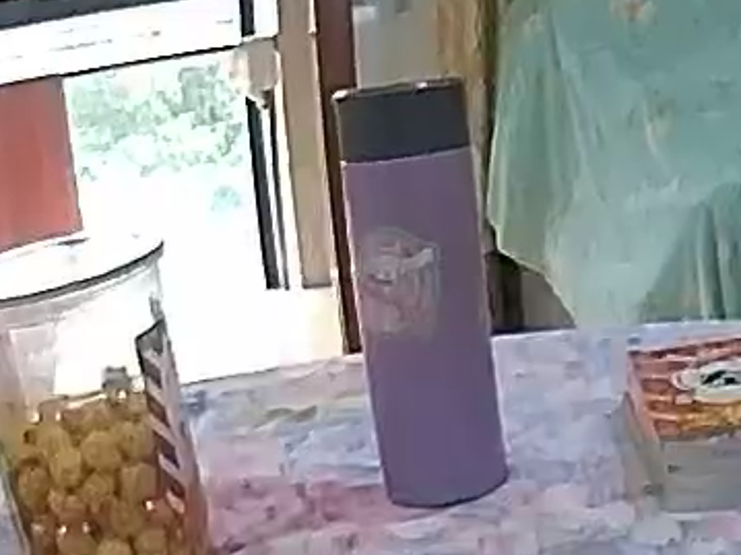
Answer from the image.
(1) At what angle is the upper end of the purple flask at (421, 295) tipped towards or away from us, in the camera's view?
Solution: 7° towards us
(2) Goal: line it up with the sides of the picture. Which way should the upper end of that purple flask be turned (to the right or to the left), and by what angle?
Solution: Turn it 6° to the right
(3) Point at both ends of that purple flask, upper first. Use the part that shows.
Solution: (403, 82) and (449, 507)
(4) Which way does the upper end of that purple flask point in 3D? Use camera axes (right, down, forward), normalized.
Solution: x=-0.13, y=-0.99, z=-0.11
